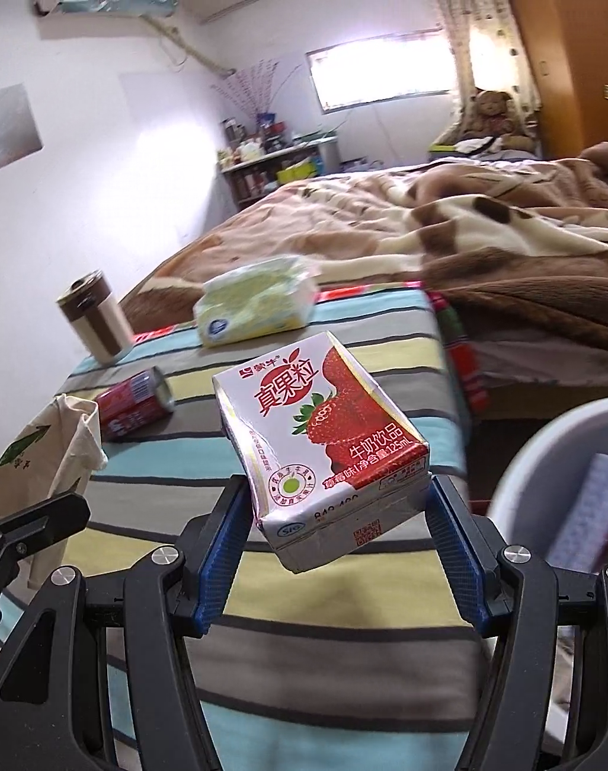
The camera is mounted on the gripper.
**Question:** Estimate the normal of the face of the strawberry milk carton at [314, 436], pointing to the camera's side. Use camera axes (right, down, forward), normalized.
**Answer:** x=-0.22, y=-0.67, z=-0.71

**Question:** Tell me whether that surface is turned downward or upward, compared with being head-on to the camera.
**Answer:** Up.

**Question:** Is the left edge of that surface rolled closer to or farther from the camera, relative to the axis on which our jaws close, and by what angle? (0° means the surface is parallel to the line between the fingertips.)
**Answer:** Farther by 9 degrees.

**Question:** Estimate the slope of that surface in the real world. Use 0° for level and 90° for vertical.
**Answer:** 9 degrees.

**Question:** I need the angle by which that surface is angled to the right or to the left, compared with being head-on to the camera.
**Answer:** Left by 14 degrees.

